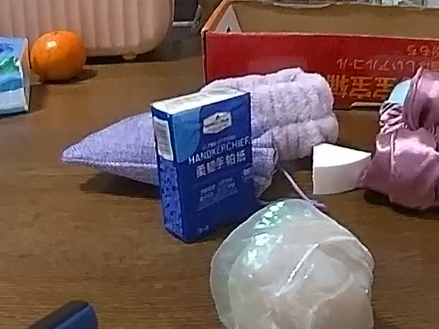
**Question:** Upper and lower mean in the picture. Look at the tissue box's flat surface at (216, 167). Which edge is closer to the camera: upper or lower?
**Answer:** The upper edge

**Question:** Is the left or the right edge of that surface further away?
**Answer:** The right edge

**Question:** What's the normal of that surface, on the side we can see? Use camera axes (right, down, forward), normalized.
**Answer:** [0.63, 0.24, -0.74]

